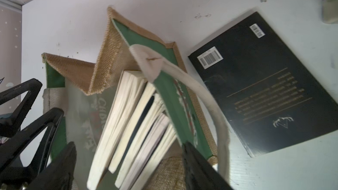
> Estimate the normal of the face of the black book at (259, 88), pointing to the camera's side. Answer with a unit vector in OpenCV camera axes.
[-0.20, 0.10, -0.97]
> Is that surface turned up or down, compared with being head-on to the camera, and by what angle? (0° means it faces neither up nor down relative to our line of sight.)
Down by 2 deg
